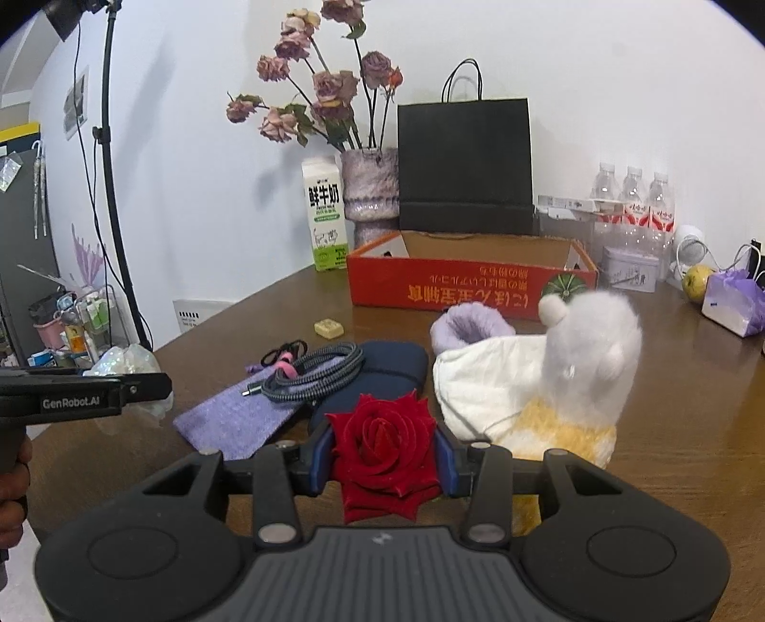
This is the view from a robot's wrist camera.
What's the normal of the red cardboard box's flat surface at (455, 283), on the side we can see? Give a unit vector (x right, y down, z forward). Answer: [-0.36, 0.39, -0.85]
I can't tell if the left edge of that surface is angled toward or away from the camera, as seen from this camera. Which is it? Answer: away from the camera
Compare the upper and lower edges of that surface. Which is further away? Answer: the lower edge
